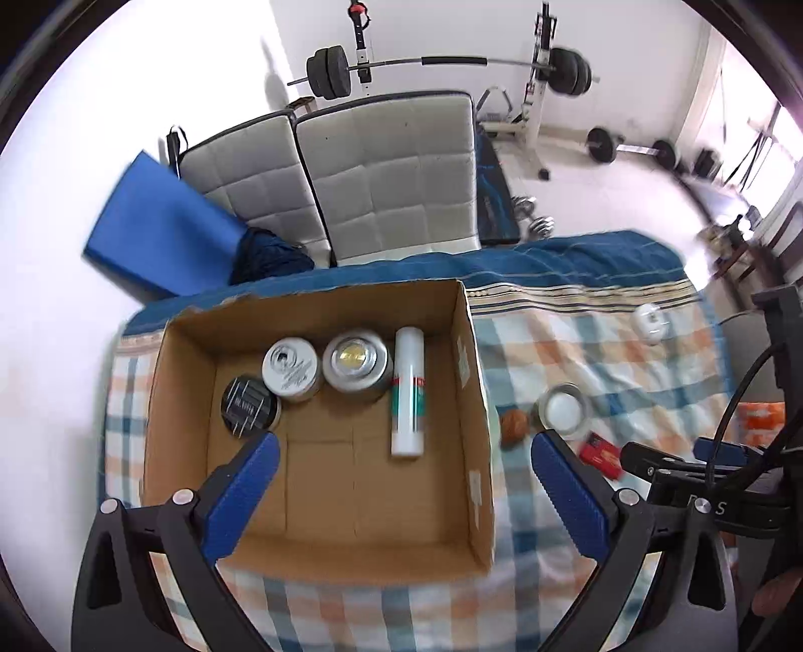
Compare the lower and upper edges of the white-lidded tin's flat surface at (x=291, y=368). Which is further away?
Upper.

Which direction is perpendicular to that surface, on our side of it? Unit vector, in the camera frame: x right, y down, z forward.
x=-0.02, y=-0.42, z=-0.91

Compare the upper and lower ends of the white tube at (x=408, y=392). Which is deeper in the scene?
Upper.

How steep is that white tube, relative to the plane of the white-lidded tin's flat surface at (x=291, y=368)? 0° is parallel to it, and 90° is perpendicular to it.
2 degrees.

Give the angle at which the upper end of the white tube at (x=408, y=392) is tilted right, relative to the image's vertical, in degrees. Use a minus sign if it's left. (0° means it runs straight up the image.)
2

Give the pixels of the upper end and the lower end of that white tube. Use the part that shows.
(x=411, y=326) and (x=406, y=457)

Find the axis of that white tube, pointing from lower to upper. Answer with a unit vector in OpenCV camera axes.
x=0.04, y=-0.90, z=0.44

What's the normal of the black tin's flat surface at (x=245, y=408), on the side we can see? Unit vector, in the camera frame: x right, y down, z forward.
x=-0.09, y=-0.37, z=-0.93

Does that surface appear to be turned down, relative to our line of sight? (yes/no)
No.

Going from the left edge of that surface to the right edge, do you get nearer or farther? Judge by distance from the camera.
Nearer.

